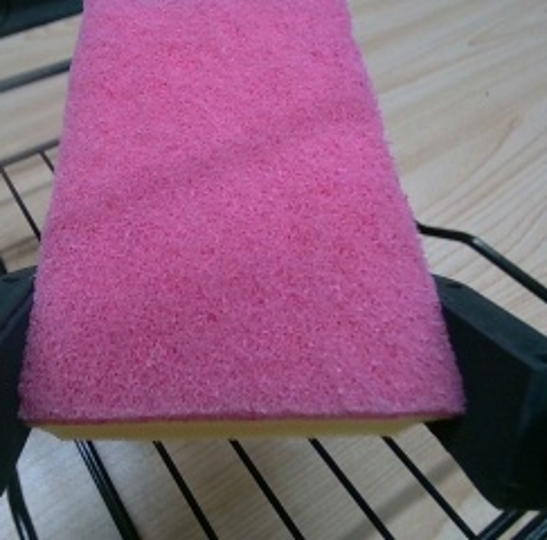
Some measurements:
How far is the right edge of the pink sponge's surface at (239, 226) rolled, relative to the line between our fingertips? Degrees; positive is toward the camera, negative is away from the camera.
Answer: 1
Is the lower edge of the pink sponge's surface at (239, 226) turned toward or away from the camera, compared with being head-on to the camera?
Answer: Toward the camera
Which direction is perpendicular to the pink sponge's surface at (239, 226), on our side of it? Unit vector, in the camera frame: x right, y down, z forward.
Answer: x=0.15, y=-0.49, z=-0.86
